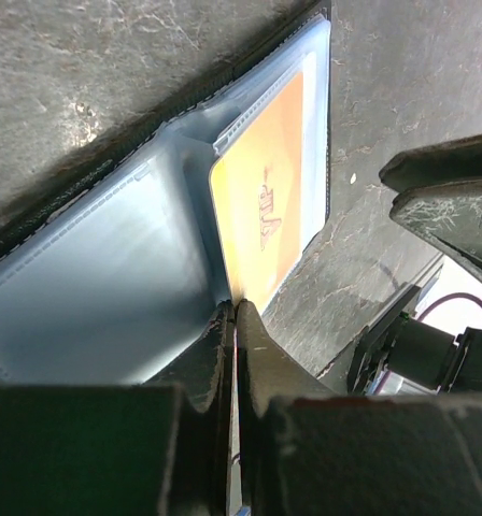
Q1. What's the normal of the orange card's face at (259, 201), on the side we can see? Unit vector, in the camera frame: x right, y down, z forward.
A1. [0.84, 0.32, -0.44]

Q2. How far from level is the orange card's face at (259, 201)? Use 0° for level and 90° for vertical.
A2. 5°.

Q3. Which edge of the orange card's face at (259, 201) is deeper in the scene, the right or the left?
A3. Right.

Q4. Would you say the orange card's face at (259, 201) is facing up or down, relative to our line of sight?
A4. Down.

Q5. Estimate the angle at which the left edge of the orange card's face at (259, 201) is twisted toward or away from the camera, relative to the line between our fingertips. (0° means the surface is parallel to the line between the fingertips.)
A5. 57° toward.

